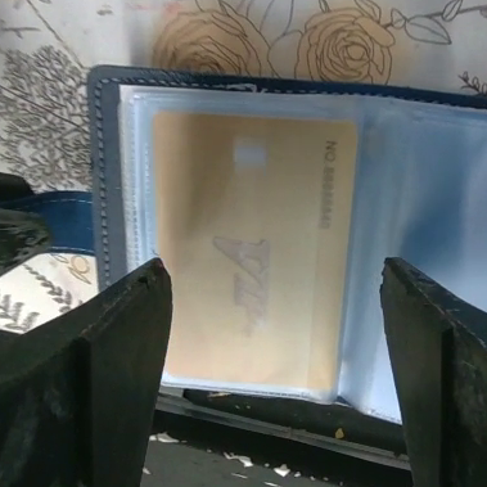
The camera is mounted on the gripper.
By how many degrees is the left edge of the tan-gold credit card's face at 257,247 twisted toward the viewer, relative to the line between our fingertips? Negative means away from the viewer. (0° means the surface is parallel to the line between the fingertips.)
-8
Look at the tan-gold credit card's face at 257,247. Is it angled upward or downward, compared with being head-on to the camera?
Down.
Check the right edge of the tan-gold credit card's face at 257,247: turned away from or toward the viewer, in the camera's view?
Toward.
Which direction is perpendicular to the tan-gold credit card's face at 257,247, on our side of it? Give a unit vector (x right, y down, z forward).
[-0.20, 0.41, -0.89]
